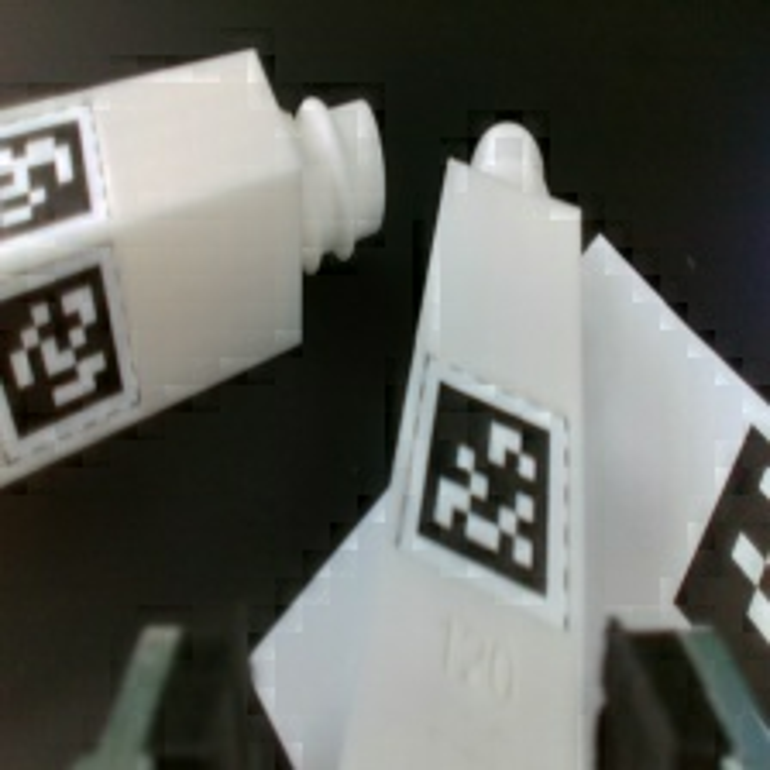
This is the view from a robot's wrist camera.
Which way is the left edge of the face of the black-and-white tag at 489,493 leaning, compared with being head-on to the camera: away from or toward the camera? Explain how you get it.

Normal (right, down, forward): [0.10, -0.71, -0.70]
Result: Toward the camera.

